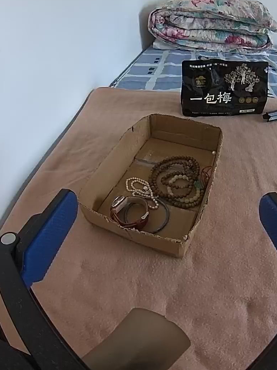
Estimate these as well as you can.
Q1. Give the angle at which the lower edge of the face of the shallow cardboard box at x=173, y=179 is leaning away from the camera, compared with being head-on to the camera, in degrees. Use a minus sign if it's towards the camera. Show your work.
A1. Normal (right, down, forward): [-0.09, -0.66, -0.75]
Result: -43

